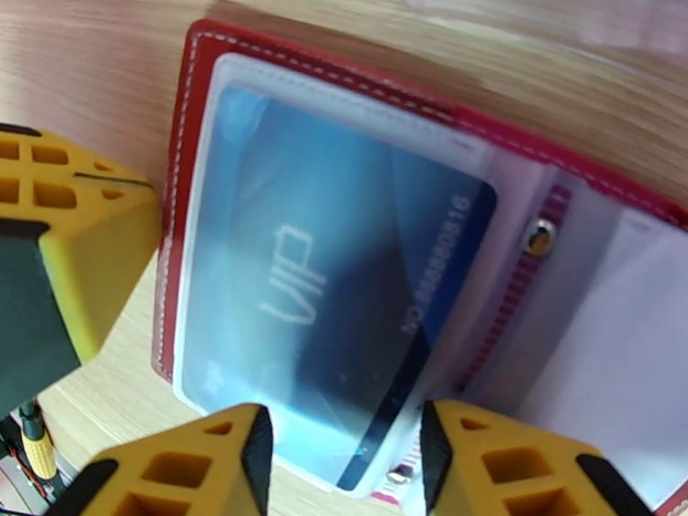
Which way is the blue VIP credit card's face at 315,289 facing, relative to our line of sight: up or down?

down

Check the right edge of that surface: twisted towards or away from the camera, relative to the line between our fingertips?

towards

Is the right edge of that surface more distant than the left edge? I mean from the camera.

no

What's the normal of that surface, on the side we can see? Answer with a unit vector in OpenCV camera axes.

[-0.40, 0.34, -0.85]

